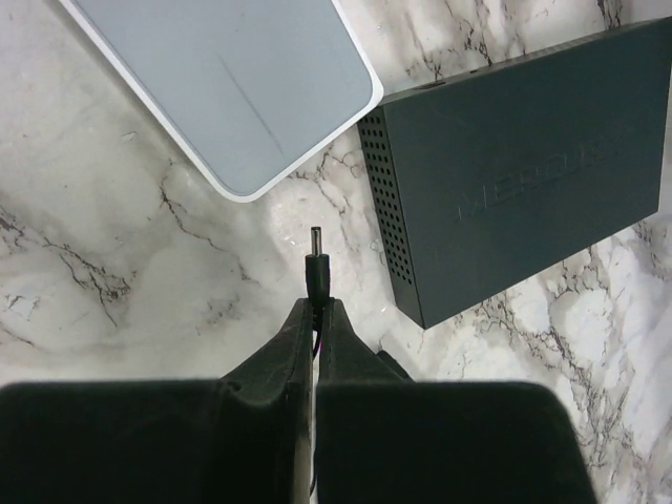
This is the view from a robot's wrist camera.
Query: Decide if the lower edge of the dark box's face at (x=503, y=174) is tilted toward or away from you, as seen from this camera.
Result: away from me
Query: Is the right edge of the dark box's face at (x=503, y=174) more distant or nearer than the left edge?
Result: more distant
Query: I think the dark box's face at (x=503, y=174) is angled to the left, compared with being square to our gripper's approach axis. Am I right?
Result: no
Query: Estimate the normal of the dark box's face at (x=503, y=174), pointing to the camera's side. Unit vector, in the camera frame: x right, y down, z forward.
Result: [0.38, 0.29, -0.88]
